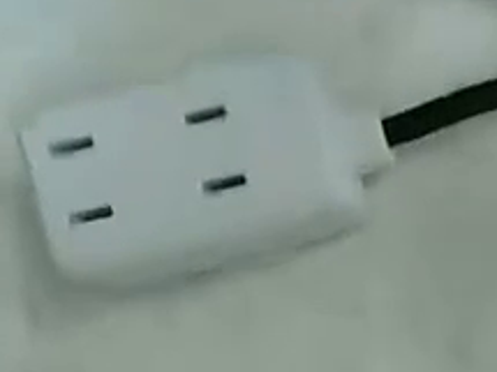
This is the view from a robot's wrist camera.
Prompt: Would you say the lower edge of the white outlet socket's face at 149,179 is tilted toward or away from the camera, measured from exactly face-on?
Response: Toward the camera.

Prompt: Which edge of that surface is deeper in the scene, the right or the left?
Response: The left edge.

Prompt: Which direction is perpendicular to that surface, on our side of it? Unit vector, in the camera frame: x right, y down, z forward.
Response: x=-0.33, y=-0.21, z=-0.92

